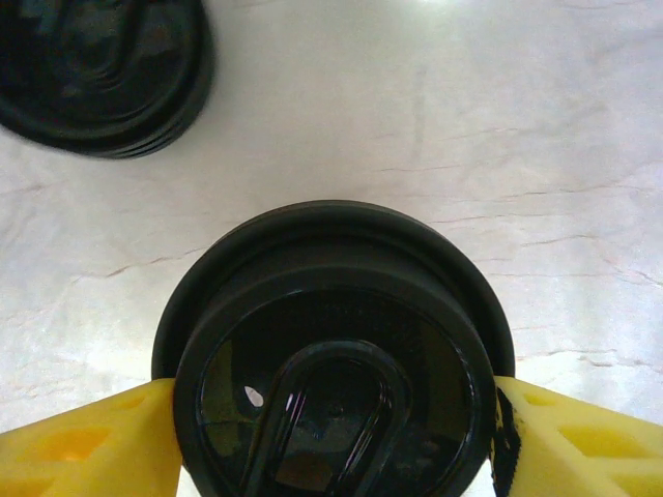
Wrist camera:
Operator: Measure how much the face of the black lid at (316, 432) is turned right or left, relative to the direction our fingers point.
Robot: right by 3°
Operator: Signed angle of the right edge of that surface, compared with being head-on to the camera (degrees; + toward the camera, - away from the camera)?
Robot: -2
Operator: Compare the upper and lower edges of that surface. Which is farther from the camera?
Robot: lower
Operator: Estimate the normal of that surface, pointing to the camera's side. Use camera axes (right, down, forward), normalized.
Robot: x=0.06, y=0.21, z=-0.98
